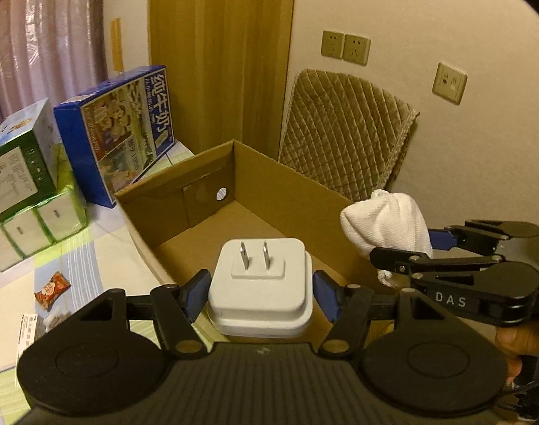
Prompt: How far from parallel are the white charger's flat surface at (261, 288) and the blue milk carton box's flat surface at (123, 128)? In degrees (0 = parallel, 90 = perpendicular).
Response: 82°.

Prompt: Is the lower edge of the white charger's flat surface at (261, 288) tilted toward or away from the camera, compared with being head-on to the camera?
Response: Toward.

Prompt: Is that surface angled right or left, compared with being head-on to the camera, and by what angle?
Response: Left by 6°.

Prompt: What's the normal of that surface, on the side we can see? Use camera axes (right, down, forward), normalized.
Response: [-0.06, -0.80, -0.60]

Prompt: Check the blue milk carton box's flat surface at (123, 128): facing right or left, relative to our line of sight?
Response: Right.

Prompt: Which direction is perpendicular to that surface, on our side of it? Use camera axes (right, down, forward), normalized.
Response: [0.97, 0.19, -0.13]

